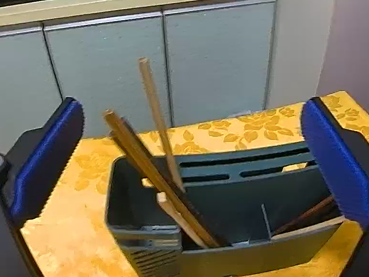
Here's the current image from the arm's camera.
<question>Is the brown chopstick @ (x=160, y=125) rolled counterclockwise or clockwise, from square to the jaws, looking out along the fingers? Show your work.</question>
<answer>Ends: upper (x=141, y=57); lower (x=181, y=191)
Axis, lower to upper (right, down, forward): x=-0.21, y=-0.82, z=-0.54
Fingers: x=0.01, y=-0.61, z=0.79
Result: CCW.</answer>
